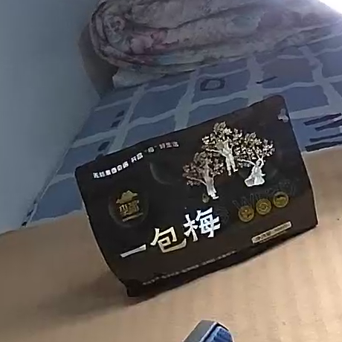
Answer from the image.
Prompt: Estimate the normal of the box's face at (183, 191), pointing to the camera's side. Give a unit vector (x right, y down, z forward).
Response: x=0.01, y=0.11, z=-0.99

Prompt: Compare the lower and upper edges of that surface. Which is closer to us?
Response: The upper edge.

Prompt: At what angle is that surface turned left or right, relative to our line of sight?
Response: Right by 2 degrees.

